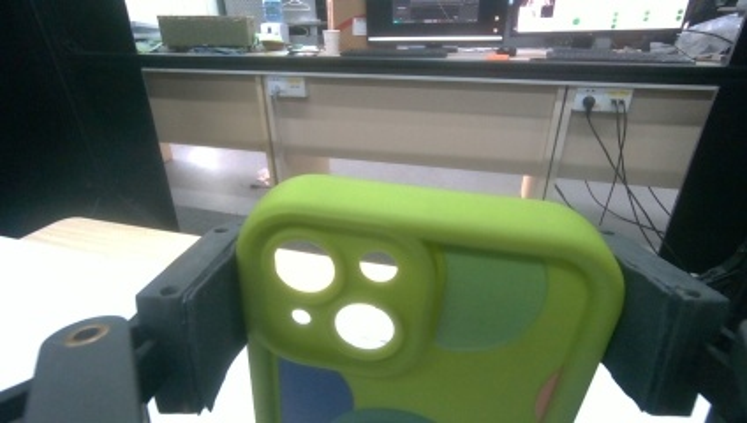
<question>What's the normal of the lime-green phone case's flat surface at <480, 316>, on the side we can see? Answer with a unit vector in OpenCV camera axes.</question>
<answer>[-0.12, 0.33, -0.94]</answer>
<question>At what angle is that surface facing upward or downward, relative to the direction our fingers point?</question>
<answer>2 degrees down</answer>
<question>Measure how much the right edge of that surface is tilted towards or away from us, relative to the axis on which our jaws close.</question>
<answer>7 degrees towards</answer>
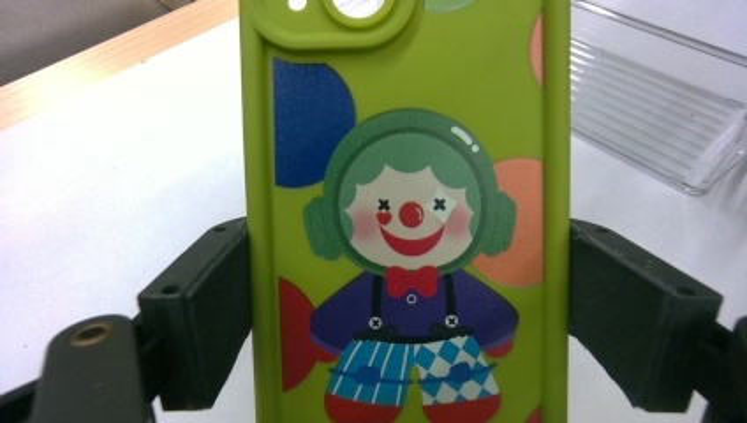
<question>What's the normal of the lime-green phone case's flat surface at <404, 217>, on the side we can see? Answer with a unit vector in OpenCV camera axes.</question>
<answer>[0.01, 0.07, -1.00]</answer>
